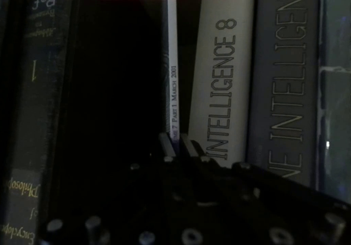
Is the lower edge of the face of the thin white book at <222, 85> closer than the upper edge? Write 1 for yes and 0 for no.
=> 1
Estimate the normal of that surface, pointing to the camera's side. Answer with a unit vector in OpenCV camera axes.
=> x=-0.22, y=-0.16, z=-0.96
